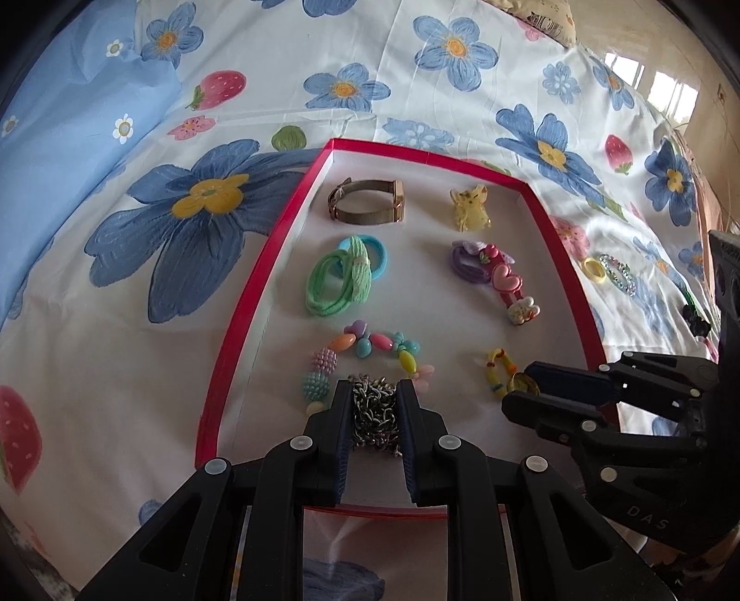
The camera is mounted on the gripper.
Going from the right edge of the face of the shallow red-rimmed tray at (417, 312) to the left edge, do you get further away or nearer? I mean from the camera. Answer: Nearer
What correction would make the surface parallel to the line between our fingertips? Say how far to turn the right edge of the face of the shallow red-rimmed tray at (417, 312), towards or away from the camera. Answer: Turn it 7 degrees towards the camera
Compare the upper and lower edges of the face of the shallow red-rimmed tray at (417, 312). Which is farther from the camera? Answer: The upper edge
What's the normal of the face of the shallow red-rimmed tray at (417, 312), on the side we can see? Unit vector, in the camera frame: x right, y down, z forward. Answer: (0.12, -0.58, -0.80)
